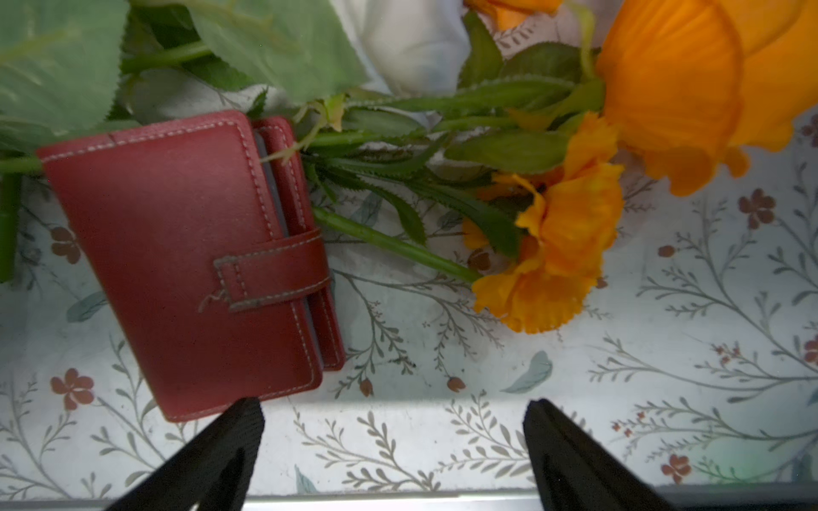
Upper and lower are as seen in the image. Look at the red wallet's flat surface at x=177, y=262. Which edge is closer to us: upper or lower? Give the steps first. Normal (right, down, forward): x=0.12, y=0.28, z=-0.95
Result: the upper edge
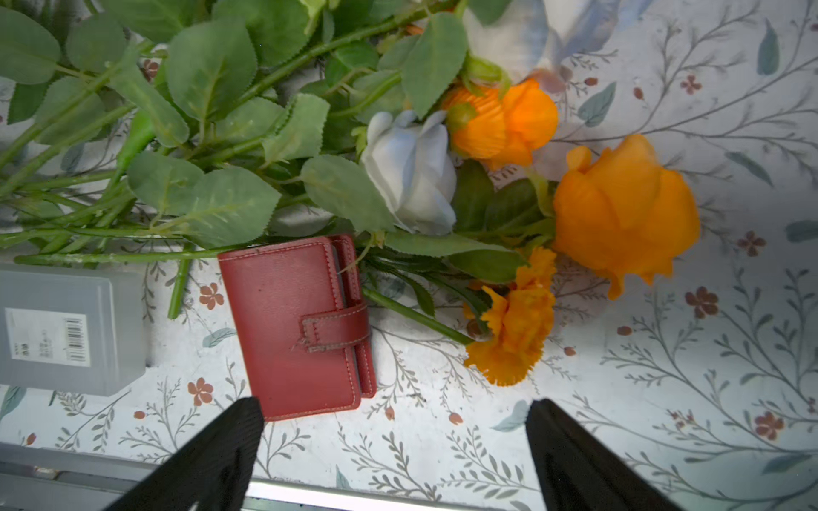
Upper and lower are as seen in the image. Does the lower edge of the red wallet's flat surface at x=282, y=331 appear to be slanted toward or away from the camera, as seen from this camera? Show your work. Normal (right, down, forward): x=0.02, y=0.19, z=-0.98
Result: away from the camera
